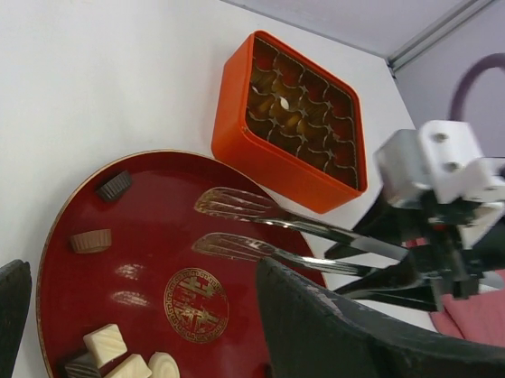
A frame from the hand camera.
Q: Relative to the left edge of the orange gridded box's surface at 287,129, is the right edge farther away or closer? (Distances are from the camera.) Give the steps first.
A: Normal (right, down, forward): (0.58, -0.42, -0.70)
Result: farther away
